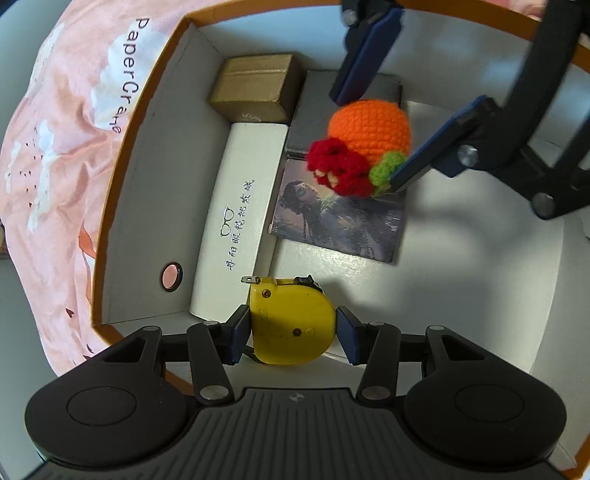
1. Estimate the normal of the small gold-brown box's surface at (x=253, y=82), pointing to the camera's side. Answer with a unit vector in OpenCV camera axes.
x=-0.33, y=-0.03, z=-0.94
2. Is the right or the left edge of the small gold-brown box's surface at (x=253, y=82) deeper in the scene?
the left edge
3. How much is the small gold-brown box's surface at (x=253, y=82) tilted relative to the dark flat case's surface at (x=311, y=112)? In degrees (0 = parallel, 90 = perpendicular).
1 deg
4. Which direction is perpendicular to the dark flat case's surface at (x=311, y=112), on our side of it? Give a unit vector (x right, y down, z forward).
x=-0.33, y=-0.02, z=-0.94
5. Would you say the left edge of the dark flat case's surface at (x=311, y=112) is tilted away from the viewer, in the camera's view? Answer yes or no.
yes
